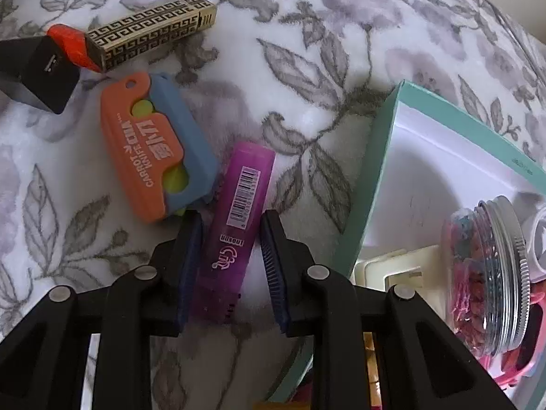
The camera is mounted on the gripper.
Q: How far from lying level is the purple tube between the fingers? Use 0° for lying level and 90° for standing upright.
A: 1°
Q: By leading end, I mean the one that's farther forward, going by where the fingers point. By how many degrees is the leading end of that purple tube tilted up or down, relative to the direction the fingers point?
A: 54° up
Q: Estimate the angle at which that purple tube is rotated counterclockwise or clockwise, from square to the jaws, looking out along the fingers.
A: 18° clockwise
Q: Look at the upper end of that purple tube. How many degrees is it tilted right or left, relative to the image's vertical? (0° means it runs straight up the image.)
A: 15° right
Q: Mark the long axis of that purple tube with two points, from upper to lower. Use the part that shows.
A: (255, 143) and (209, 320)
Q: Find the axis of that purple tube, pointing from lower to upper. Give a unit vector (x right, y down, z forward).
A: [0.21, -0.96, 0.19]
